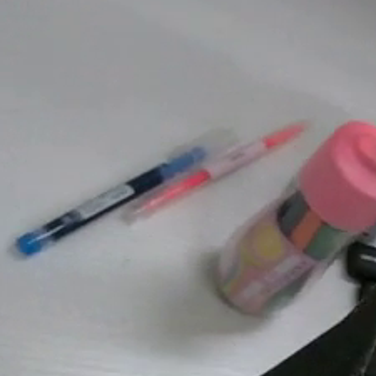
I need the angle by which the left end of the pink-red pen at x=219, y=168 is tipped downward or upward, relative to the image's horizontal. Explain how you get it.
Ends: left x=126, y=215; right x=304, y=124
Result: downward by 27 deg
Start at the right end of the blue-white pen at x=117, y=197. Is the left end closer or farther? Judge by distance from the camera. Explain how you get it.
Ends: left x=16, y=250; right x=207, y=149
Axis, right to left (right, down, forward): (-0.66, 0.41, -0.63)
Result: closer
